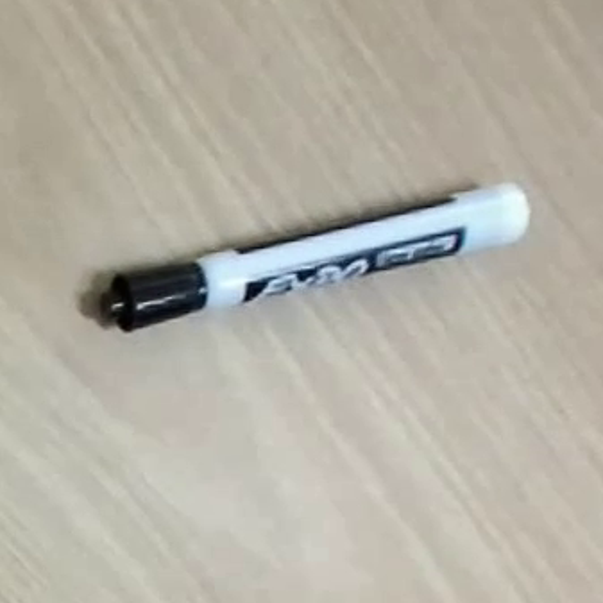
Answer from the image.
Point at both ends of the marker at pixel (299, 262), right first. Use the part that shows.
(529, 209) and (102, 307)
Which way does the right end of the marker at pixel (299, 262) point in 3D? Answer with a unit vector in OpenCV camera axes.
[0.89, -0.17, 0.43]
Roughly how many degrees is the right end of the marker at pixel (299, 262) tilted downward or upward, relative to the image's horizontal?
13° upward
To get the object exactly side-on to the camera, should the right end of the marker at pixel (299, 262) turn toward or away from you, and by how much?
turn it 26° toward me
